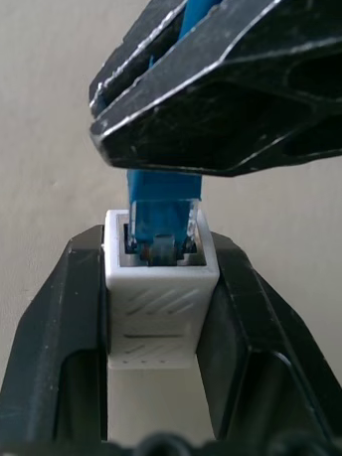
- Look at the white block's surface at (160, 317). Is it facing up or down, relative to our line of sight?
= Down.
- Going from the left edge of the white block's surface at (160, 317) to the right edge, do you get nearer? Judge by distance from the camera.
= No.
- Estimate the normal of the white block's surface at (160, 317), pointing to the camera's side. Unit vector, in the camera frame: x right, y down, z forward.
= (0.12, 0.59, -0.80)
